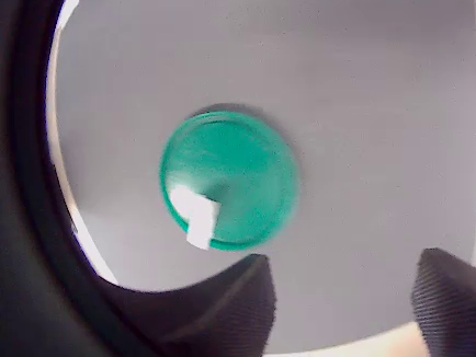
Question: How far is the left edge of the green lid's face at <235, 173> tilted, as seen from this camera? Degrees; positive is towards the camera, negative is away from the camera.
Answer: 0

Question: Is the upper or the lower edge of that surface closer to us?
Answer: the upper edge

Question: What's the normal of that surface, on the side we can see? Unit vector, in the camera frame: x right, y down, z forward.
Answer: x=0.01, y=0.28, z=-0.96

